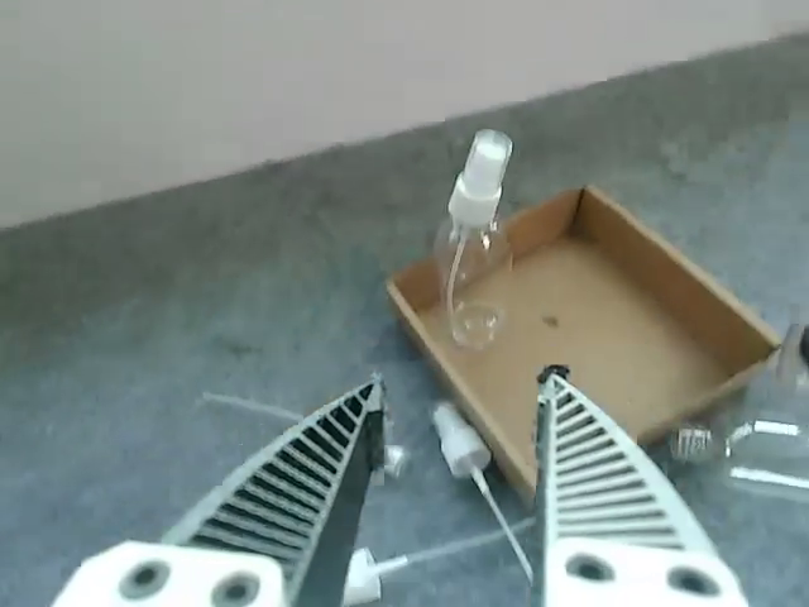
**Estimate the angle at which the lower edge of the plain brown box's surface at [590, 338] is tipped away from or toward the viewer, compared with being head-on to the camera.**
33 degrees toward the viewer

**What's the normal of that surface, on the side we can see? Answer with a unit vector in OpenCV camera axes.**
(-0.13, -0.59, -0.79)

